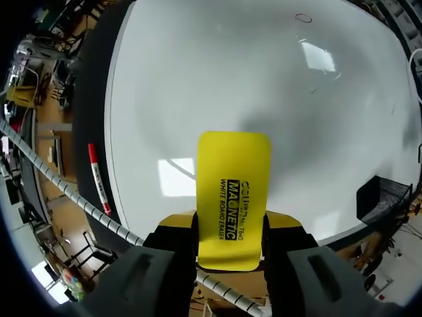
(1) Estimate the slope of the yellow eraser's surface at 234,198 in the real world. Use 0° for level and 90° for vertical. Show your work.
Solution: Normal (right, down, forward): [-0.13, -0.02, -0.99]
Up: [-0.15, 0.13, -0.98]
Result: 9°
